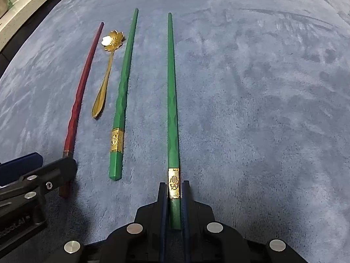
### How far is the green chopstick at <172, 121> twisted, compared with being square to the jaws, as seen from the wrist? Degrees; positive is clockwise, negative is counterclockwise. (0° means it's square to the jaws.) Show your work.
Ends: upper <170, 12>; lower <175, 230>
Axis, lower to upper (right, down, forward): (-0.03, -0.87, 0.49)
Fingers: (0.00, -0.22, 0.98)
Result: -2

